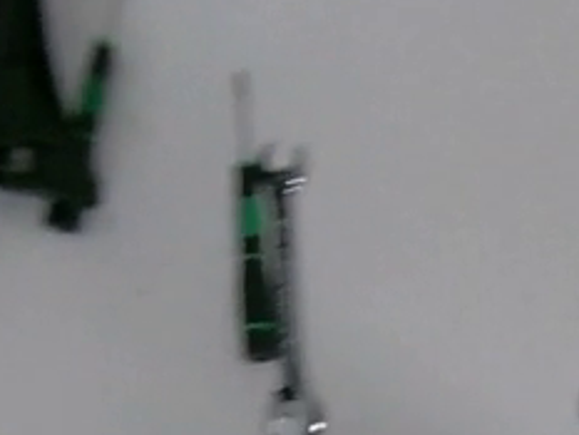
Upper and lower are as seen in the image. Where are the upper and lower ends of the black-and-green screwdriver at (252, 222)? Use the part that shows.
(245, 73) and (258, 361)
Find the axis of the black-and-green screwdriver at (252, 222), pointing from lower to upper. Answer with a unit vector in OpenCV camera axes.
[-0.02, -0.91, 0.41]
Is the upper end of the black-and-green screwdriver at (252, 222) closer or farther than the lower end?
farther
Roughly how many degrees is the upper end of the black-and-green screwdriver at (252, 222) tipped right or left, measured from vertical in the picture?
3° left
